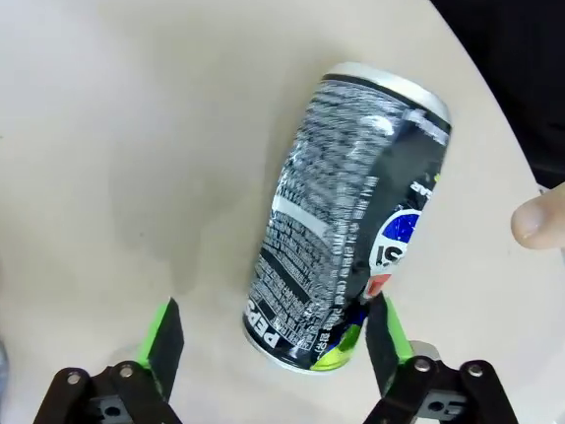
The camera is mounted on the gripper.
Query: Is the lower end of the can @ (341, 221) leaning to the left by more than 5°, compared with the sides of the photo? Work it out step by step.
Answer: Ends: lower (277, 362); upper (395, 75)
Result: Yes
